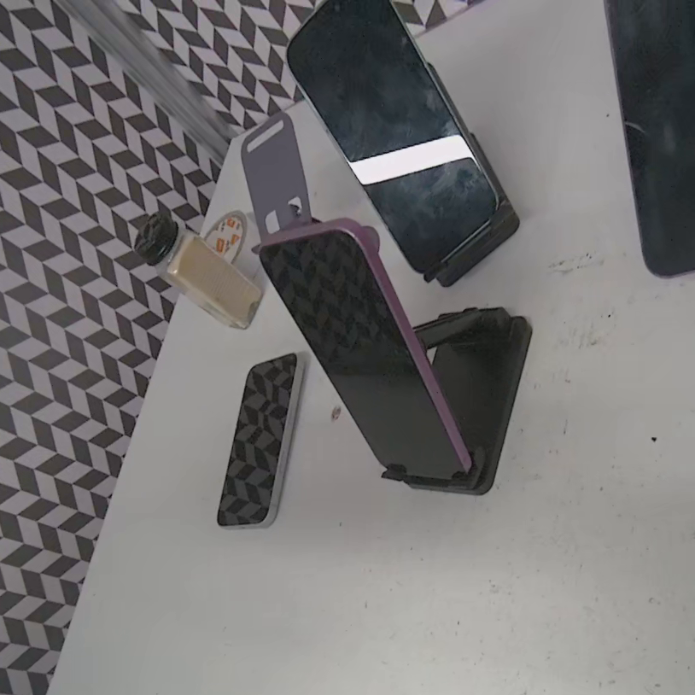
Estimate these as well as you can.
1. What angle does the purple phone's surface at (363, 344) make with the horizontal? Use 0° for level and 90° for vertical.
68°
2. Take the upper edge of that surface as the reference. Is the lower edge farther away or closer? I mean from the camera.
farther away
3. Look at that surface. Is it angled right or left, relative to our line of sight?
left
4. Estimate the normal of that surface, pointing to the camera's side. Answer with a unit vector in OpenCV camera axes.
x=-0.48, y=0.63, z=-0.61
